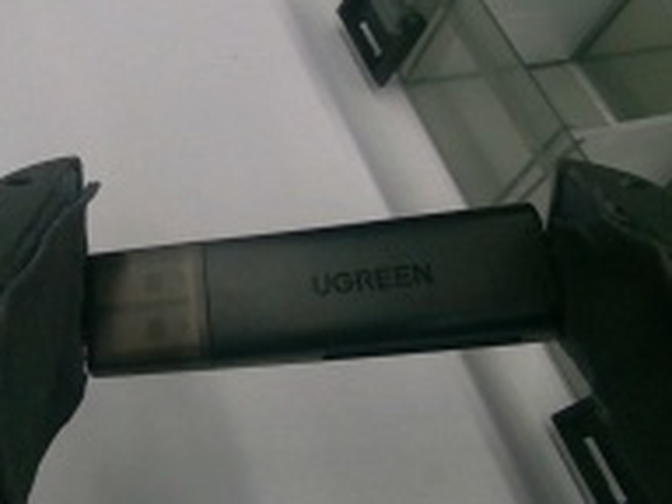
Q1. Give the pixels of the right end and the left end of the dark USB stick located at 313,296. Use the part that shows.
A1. 549,273 and 86,317

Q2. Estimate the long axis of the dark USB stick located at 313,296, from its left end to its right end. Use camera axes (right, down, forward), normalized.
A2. [0.99, -0.10, 0.11]

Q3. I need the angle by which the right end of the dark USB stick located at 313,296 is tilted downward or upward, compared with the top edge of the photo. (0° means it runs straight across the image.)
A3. 5° up

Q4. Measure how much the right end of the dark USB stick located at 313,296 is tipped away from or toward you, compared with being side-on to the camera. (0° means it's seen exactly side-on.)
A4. 5° away

